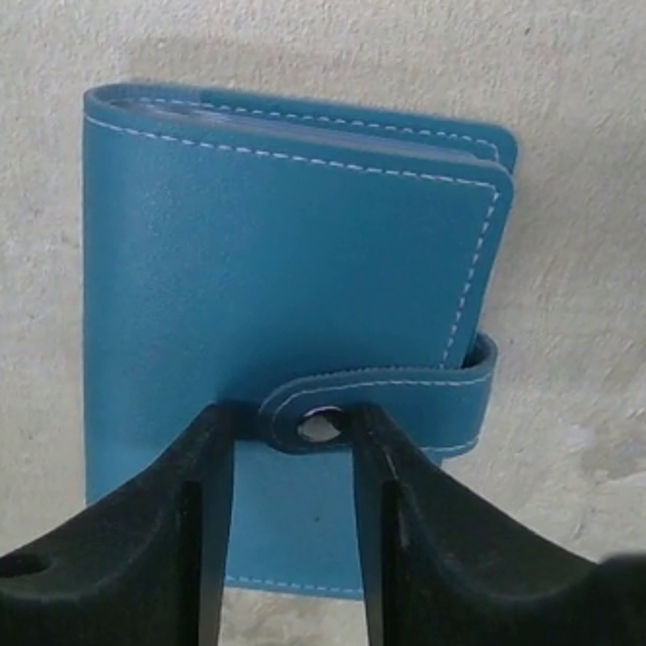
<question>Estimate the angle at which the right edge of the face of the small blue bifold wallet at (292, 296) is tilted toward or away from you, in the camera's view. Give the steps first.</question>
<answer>Normal (right, down, forward): [-0.01, 0.47, -0.88]
Result: 3° toward</answer>
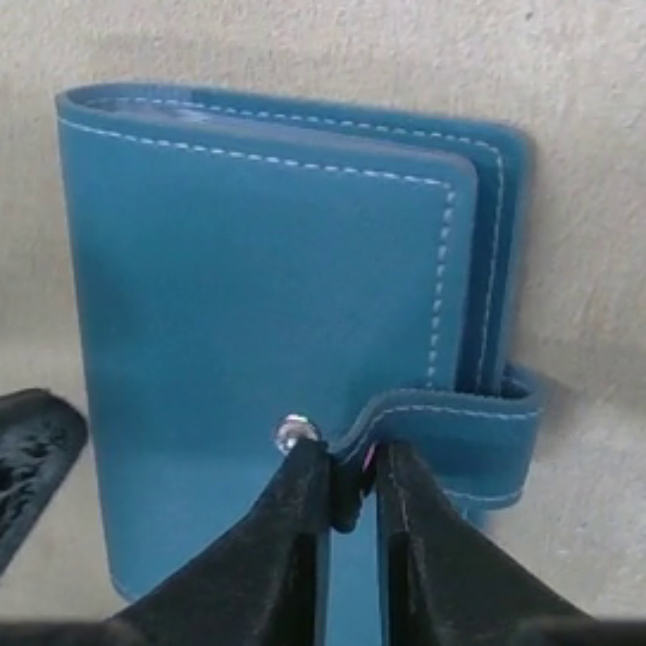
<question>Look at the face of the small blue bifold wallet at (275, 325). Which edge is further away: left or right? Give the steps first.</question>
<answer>Normal (right, down, forward): [-0.37, 0.42, -0.83]
Result: left</answer>
